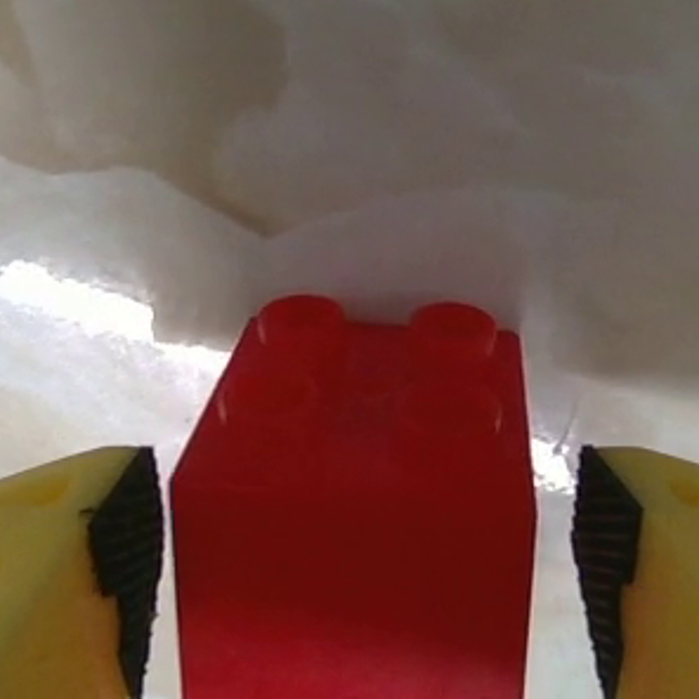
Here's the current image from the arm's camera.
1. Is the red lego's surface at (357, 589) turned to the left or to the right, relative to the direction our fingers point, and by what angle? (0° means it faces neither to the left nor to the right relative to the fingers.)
5° to the left
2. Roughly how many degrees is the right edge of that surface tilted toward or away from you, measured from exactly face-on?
7° toward me
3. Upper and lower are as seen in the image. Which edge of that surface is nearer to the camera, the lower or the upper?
the upper edge
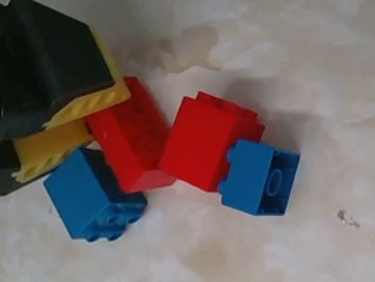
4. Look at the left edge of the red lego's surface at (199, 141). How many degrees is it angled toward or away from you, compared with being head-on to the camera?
32° away from me
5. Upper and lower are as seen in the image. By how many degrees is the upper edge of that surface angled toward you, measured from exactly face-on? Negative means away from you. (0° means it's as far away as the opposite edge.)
-8
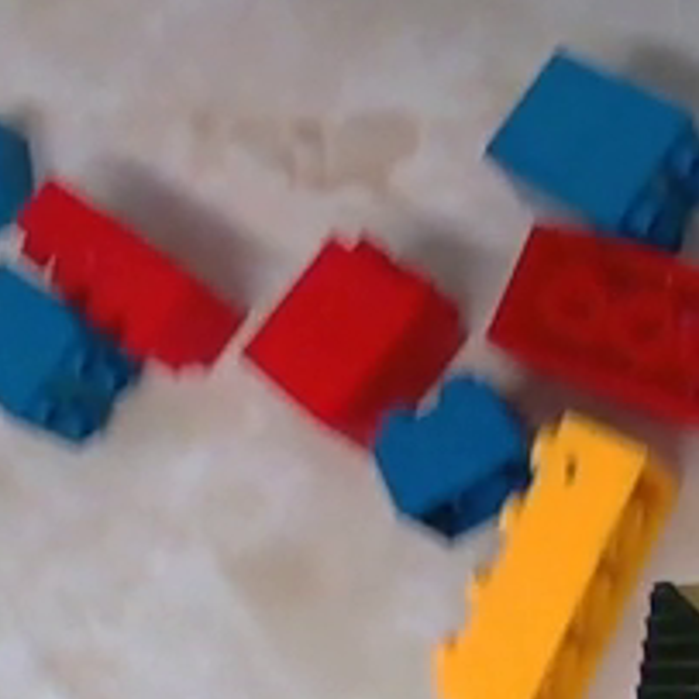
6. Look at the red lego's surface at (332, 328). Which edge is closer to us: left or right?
the right edge
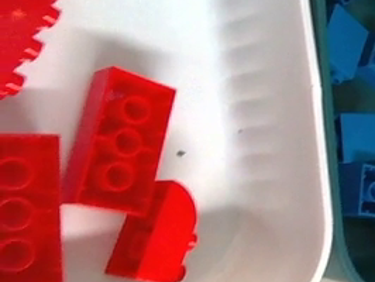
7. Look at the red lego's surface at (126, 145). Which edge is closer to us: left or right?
the left edge
